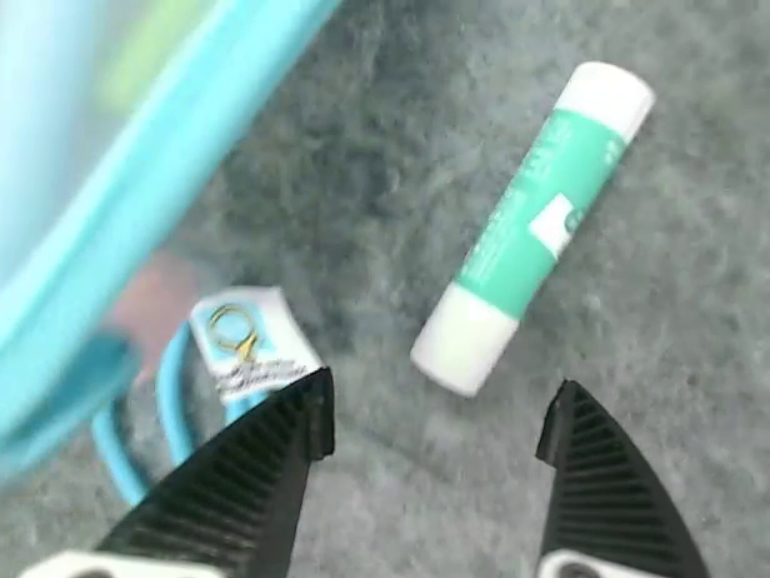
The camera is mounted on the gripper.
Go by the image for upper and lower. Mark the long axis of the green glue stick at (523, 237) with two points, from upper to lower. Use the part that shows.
(623, 69) and (437, 382)
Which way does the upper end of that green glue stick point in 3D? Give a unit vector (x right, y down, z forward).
x=0.49, y=-0.87, z=-0.12
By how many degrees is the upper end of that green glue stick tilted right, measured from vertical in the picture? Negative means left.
31
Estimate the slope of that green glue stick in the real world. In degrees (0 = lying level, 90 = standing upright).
0 degrees
